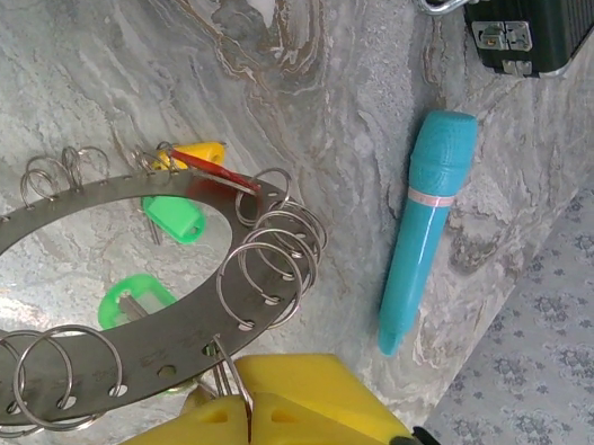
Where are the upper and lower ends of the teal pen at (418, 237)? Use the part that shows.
(451, 111) and (387, 355)

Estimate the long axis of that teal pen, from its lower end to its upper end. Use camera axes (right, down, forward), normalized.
x=0.09, y=-0.90, z=-0.43

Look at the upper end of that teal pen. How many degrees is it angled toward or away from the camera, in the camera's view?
27° toward

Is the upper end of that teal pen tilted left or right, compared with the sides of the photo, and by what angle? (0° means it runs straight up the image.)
15° right

